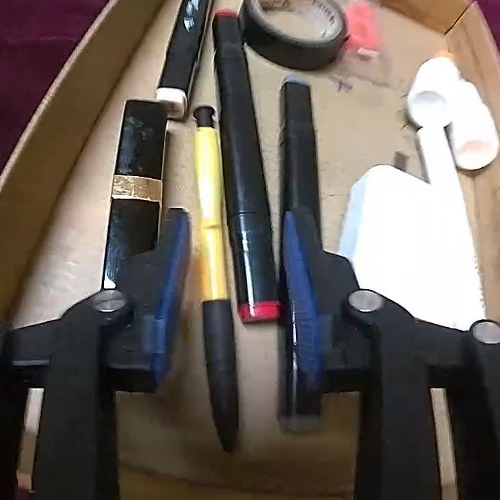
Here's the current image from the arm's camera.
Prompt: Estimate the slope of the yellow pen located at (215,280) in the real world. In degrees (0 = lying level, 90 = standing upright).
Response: 2 degrees

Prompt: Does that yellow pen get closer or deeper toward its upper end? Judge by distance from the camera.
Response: deeper

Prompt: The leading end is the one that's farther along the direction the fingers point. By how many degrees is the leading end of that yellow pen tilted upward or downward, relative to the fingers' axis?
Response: up by 41 degrees

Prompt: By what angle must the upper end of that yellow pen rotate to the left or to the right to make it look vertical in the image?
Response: turn it right by 4 degrees

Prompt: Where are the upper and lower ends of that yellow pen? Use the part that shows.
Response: (205,105) and (228,452)

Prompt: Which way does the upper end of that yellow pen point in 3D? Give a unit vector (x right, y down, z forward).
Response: [-0.09, -0.96, 0.26]

